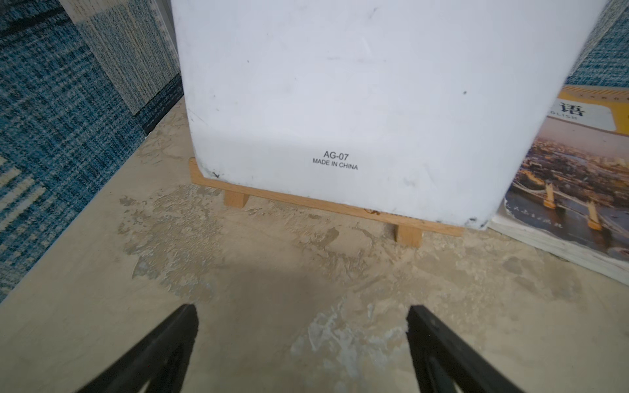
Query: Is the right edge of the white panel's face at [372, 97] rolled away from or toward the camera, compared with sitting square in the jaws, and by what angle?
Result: toward the camera by 13°
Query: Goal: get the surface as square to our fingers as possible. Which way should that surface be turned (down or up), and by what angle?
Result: 0°
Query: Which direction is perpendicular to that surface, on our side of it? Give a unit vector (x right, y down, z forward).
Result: (-0.18, 0.46, -0.87)
